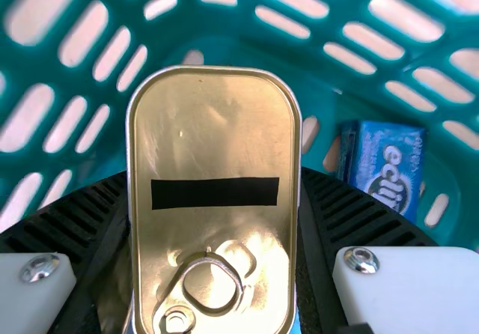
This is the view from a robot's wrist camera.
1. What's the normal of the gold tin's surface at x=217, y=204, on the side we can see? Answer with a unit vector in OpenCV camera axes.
x=0.12, y=0.07, z=-0.99
